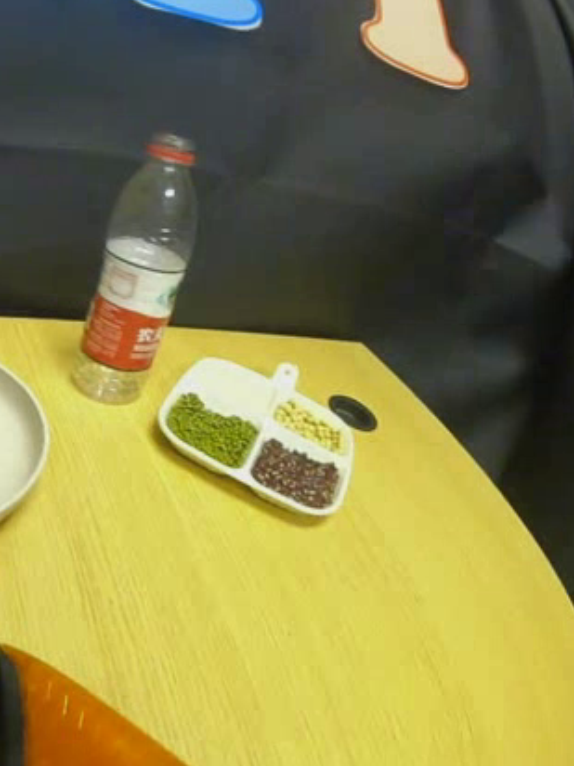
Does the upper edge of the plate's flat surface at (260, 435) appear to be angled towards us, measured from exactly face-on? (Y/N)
N
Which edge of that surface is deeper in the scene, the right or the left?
right
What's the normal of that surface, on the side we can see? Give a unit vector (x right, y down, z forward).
[0.40, -0.79, -0.47]
